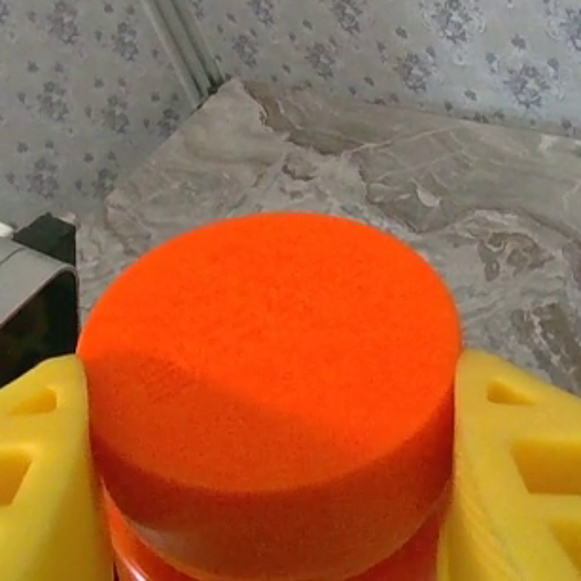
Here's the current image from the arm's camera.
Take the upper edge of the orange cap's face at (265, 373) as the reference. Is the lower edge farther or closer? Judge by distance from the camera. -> closer
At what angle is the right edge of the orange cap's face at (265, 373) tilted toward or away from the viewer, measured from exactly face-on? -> toward by 5 deg
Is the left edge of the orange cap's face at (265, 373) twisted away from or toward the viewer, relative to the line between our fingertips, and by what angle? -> away by 3 deg
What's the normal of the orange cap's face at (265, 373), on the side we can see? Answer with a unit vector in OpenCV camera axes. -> (-0.05, -0.70, -0.71)
